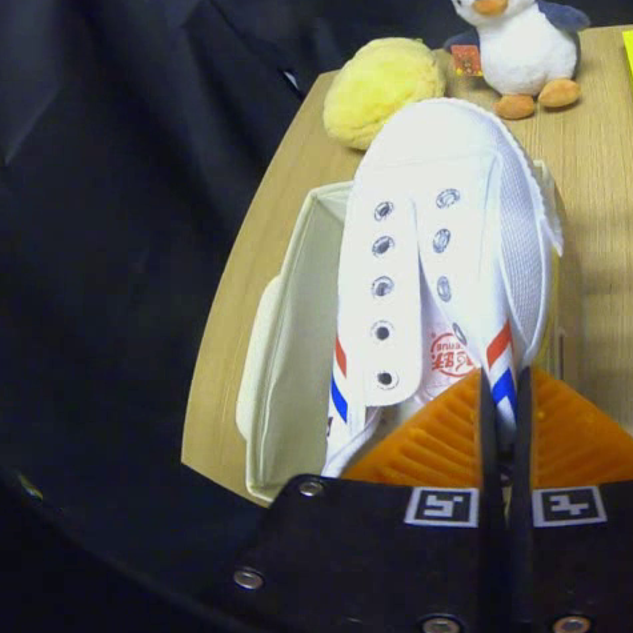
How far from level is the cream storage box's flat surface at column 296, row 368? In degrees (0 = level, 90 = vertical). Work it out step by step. Normal (right, down, forward): x=0.75, y=0.00, z=-0.66
Up: x=-0.58, y=-0.33, z=-0.74
Result: 87°
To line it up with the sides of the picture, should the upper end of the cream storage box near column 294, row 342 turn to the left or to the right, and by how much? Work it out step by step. Ends: upper column 335, row 177; lower column 279, row 505
Result: turn it to the left by 10°
